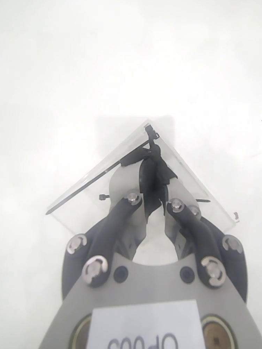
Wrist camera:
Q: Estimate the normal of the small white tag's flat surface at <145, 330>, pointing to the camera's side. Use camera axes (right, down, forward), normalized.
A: x=-0.09, y=-0.87, z=-0.49
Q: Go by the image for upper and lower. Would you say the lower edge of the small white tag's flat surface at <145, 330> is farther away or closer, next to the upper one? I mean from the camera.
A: closer
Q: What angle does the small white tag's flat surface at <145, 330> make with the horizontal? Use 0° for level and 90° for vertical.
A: 76°
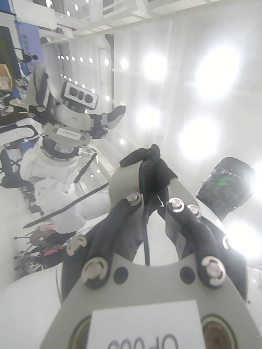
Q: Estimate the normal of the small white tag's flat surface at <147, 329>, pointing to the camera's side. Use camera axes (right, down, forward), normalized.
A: x=-0.07, y=-0.77, z=-0.64
